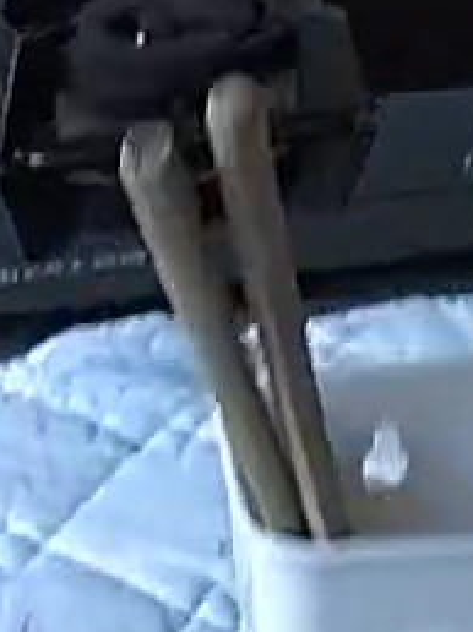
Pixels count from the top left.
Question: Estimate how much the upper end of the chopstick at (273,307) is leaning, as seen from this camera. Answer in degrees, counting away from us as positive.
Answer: -50

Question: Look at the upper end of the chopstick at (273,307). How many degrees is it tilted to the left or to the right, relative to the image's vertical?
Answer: 13° left.

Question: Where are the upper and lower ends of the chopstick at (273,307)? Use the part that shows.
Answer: (223,73) and (331,539)

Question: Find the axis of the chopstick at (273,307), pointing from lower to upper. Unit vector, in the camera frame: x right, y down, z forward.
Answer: [-0.17, -0.64, -0.75]

